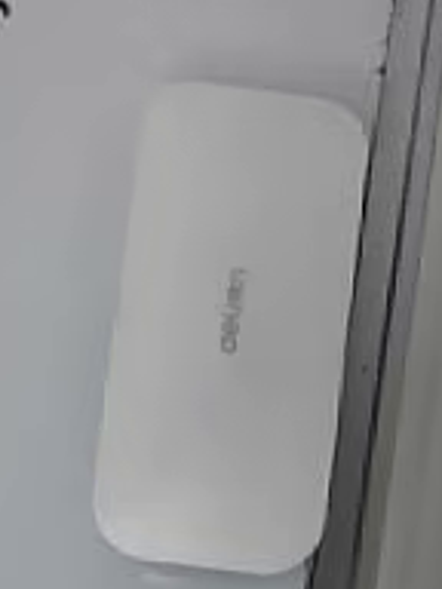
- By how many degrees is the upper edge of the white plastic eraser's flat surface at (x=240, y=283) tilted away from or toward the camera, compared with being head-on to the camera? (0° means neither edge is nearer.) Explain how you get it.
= Normal (right, down, forward): x=-0.08, y=-0.41, z=-0.91
Result: 24 deg away
